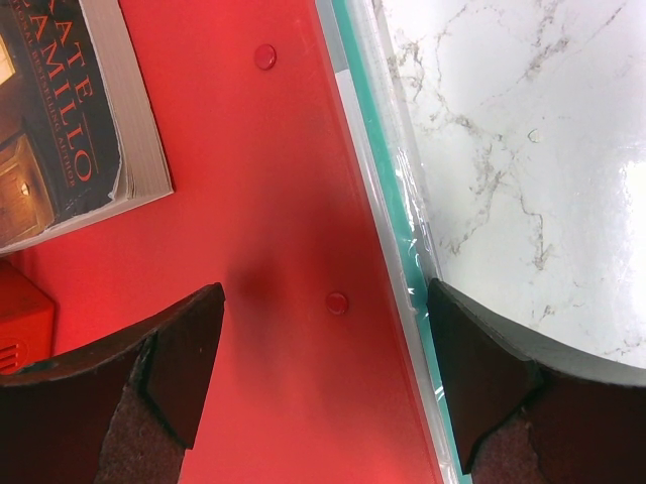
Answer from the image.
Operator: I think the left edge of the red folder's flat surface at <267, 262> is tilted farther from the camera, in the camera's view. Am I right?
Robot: yes
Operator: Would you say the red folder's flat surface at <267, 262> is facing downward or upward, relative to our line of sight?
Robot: down
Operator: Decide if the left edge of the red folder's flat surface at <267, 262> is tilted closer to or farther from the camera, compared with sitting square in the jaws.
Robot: farther
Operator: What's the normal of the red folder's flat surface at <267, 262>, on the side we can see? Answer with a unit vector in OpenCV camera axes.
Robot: x=-0.35, y=0.16, z=-0.92
